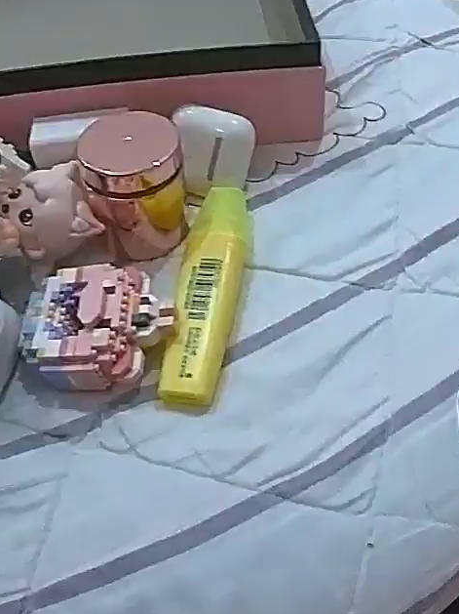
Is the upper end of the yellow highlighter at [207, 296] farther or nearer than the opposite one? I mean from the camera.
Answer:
farther
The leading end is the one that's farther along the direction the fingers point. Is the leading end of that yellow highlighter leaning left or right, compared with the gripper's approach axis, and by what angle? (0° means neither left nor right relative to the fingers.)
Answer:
right by 13°
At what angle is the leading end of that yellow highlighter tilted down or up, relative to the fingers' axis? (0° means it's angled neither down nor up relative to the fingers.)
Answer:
up by 34°
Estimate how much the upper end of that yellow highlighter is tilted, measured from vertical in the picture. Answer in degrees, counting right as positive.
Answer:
12
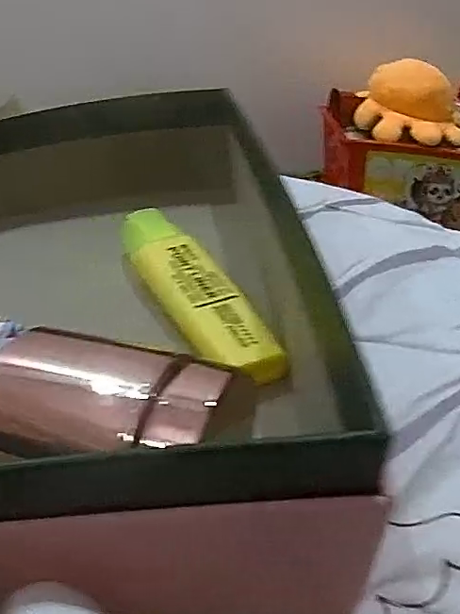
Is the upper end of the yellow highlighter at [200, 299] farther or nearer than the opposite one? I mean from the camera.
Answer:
farther
